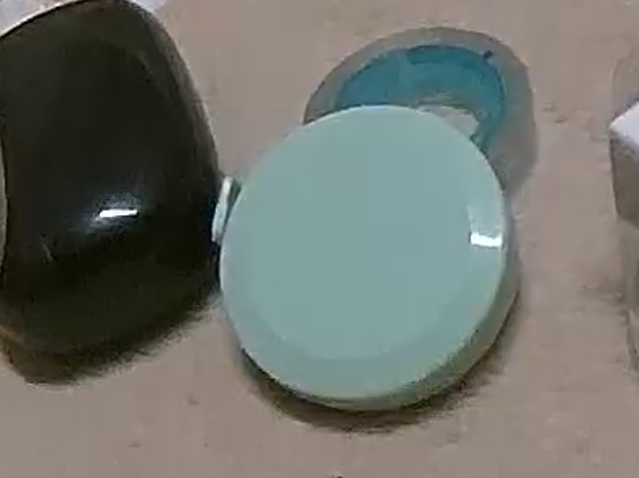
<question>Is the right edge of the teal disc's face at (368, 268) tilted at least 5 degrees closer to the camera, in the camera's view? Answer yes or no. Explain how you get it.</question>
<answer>Normal (right, down, forward): (-0.32, -0.35, -0.88)
Result: yes</answer>
